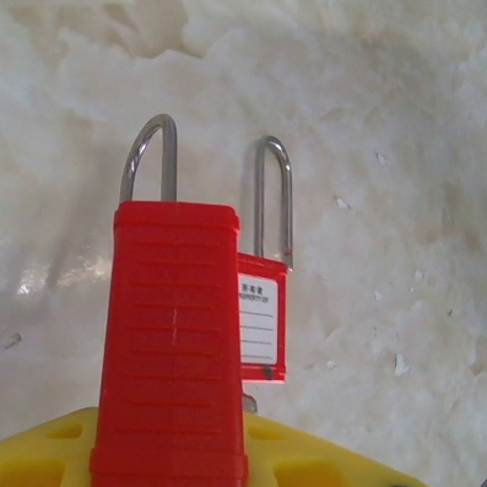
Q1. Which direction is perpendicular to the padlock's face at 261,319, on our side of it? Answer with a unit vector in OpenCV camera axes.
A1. x=0.70, y=-0.15, z=-0.70

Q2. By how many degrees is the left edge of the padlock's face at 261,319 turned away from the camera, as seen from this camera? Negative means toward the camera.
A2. -47

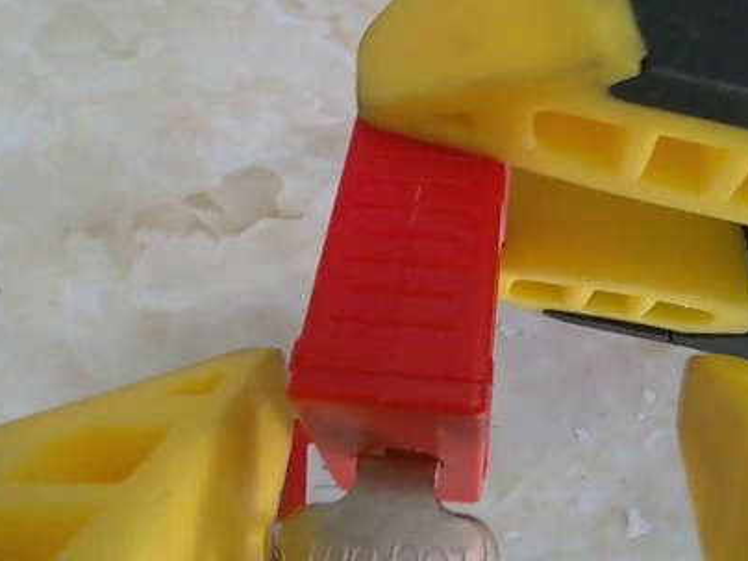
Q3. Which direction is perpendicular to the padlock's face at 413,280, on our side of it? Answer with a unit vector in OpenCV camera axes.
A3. x=-0.08, y=-0.45, z=-0.89

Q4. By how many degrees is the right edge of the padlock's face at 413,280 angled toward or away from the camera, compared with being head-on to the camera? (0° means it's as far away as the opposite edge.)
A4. 2° toward

